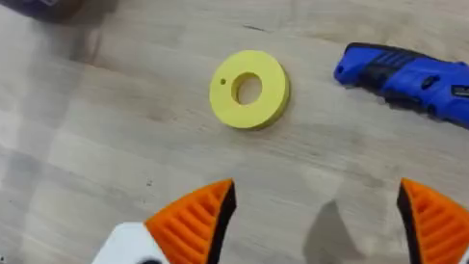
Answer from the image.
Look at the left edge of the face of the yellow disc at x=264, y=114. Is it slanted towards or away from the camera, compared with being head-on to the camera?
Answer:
away
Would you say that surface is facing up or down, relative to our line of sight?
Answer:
up
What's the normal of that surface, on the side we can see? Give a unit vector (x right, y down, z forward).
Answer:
(-0.43, -0.23, -0.88)
